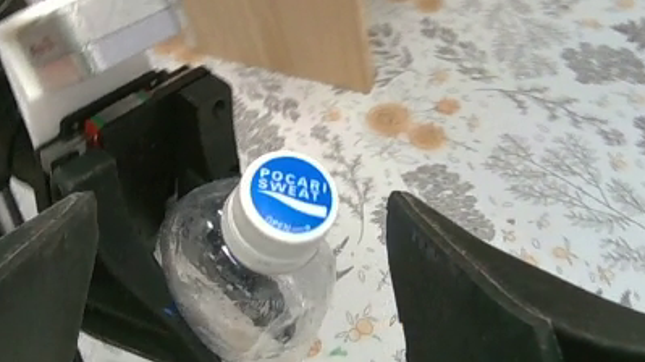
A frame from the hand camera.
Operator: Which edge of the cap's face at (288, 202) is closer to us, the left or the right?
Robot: The left edge.
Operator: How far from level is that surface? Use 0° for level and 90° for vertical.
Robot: 27 degrees.
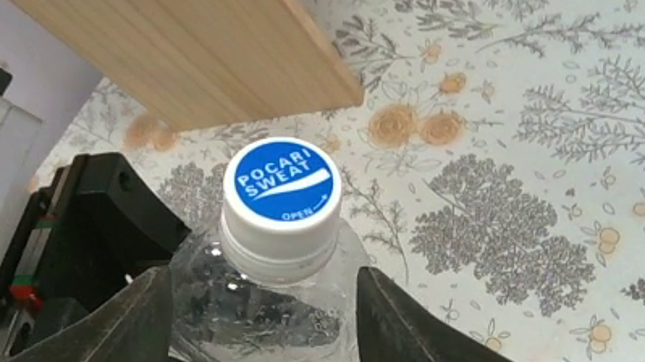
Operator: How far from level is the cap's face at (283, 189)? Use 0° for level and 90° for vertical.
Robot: 31 degrees.
